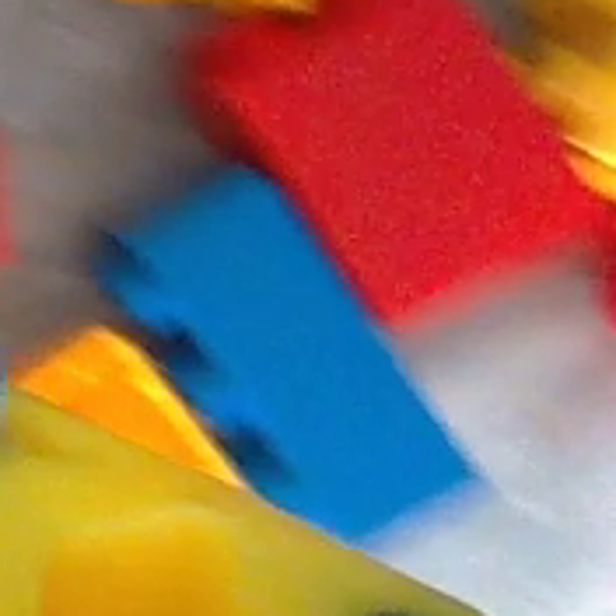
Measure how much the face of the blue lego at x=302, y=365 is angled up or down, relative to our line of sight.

down by 10°

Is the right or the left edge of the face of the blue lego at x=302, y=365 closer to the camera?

left

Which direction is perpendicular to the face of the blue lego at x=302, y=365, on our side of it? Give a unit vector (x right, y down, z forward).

[0.32, 0.13, -0.94]

